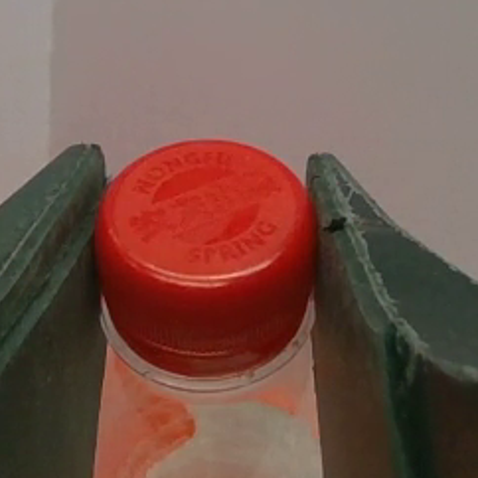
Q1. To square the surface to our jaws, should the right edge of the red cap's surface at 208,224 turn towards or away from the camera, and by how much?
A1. turn it away from the camera by 1°

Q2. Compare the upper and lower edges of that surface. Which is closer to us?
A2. lower

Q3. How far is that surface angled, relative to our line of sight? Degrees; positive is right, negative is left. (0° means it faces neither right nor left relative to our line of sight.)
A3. -4

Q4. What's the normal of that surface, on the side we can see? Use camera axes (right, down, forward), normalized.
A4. (-0.03, -0.61, -0.79)

